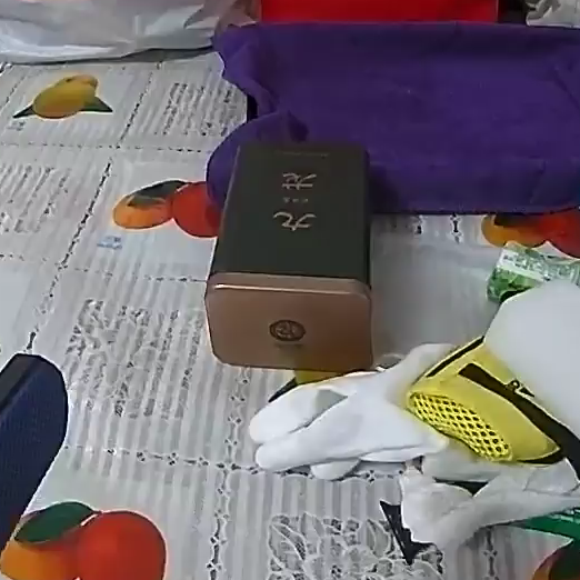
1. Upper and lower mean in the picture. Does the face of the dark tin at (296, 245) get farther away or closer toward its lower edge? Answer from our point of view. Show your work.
Normal (right, down, forward): [-0.01, -0.67, -0.75]
Result: Closer
